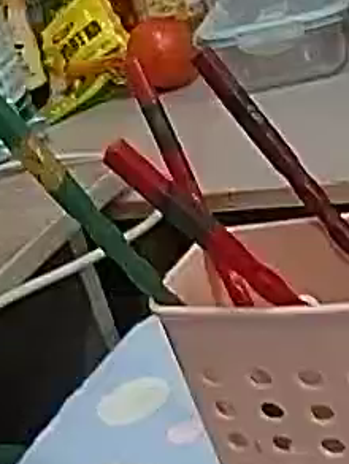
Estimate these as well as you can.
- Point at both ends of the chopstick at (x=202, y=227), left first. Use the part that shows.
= (x=108, y=147) and (x=298, y=308)
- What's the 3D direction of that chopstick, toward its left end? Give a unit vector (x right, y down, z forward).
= (-0.73, -0.60, -0.32)
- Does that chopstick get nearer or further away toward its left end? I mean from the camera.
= Nearer.
